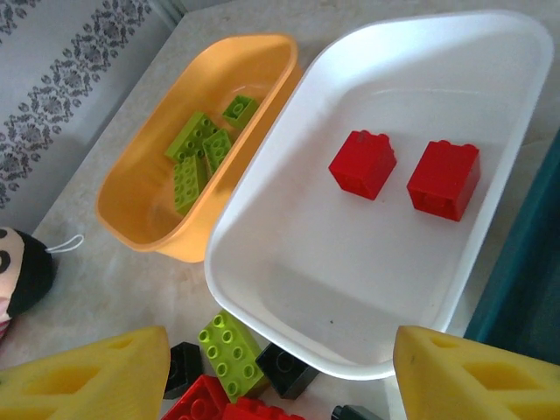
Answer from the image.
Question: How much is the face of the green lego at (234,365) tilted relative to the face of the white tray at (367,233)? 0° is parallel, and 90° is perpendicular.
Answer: 3 deg

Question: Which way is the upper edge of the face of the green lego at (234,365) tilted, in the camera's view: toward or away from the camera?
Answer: away

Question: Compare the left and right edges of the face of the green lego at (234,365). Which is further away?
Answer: left

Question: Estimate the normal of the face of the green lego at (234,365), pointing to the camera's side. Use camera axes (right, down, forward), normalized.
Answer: [-0.45, -0.49, -0.75]

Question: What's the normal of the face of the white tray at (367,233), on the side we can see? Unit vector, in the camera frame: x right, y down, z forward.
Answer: [-0.48, -0.45, -0.76]

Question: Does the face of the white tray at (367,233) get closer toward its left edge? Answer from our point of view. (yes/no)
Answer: no

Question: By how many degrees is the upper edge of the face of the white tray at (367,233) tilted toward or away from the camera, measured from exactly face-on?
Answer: 24 deg away

